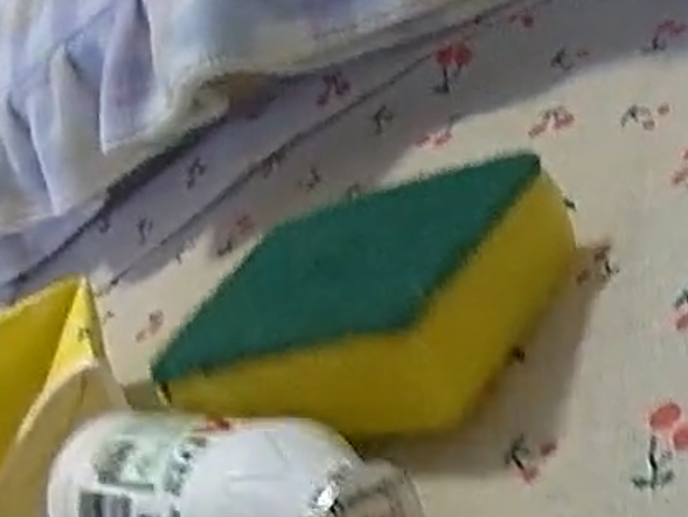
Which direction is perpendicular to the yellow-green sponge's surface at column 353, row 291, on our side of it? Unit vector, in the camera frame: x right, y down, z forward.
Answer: (-0.57, -0.68, -0.45)
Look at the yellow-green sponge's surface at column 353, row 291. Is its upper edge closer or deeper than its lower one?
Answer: Deeper.
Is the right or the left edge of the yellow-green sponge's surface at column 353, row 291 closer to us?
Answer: The right edge.
